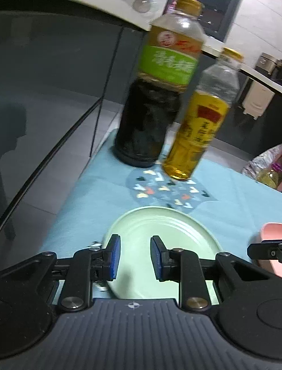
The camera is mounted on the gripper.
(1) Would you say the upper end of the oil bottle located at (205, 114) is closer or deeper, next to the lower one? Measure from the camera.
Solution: closer
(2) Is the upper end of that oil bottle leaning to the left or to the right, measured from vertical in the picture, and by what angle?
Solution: 26 degrees to the right
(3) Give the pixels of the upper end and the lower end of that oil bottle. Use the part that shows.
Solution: (235, 50) and (172, 177)
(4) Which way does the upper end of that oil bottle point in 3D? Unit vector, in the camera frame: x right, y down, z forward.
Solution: (0.33, -0.75, -0.58)
